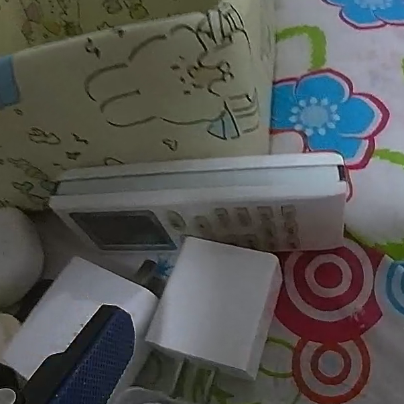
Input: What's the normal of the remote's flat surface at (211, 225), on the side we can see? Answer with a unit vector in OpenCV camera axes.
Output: x=-0.15, y=0.82, z=-0.56
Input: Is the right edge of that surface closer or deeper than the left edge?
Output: Closer
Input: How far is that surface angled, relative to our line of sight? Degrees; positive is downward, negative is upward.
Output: 59
